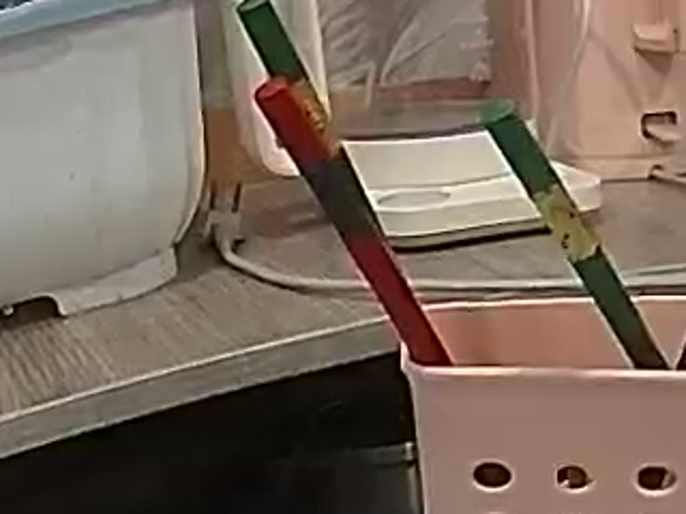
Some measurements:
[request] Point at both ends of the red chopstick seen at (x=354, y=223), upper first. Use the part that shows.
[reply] (x=268, y=78) and (x=438, y=370)
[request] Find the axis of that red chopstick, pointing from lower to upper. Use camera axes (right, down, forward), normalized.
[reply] (-0.45, -0.78, -0.43)
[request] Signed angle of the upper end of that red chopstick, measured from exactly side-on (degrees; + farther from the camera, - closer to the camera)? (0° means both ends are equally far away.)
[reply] -25
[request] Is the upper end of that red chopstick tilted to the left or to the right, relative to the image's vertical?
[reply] left
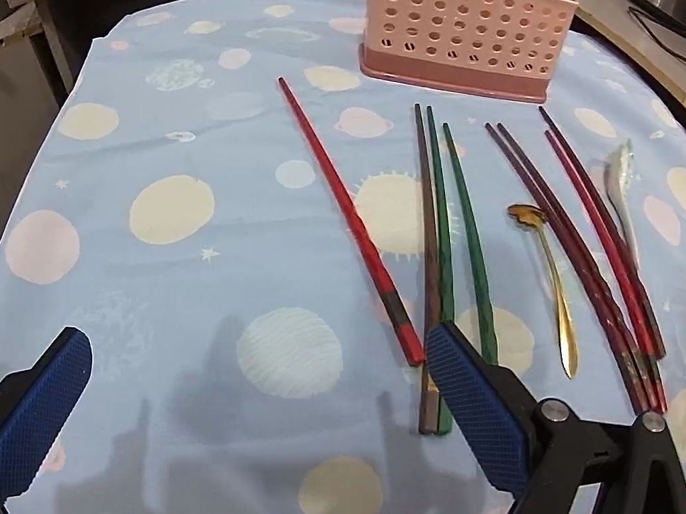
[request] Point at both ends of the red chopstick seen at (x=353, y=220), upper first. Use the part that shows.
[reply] (x=279, y=78) and (x=419, y=366)
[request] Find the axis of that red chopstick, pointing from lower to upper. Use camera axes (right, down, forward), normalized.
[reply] (-0.35, -0.80, 0.48)
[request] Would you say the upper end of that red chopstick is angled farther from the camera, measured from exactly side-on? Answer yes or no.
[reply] yes
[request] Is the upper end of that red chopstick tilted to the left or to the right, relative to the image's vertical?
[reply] left
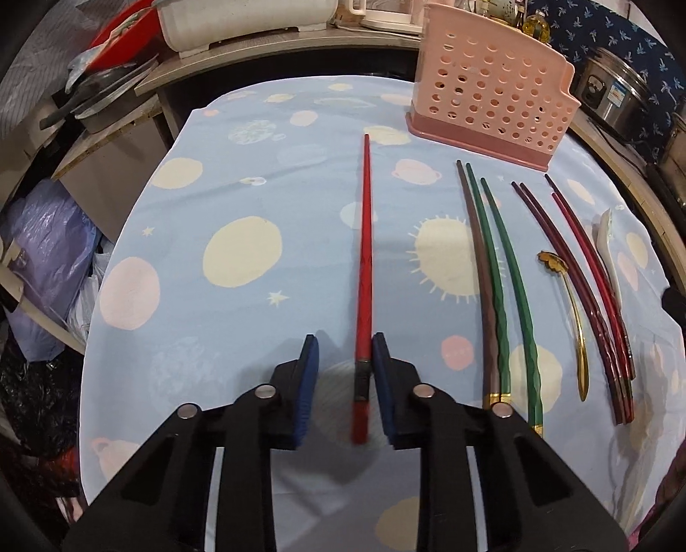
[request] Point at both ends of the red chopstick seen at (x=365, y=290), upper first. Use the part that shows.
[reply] (x=366, y=134) and (x=358, y=444)
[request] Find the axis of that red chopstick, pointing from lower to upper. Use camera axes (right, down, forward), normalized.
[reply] (0.06, -0.85, 0.52)
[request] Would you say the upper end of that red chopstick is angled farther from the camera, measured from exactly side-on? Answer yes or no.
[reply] yes
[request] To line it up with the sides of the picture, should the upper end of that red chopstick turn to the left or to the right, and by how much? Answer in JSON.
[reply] {"turn": "left", "degrees": 1}
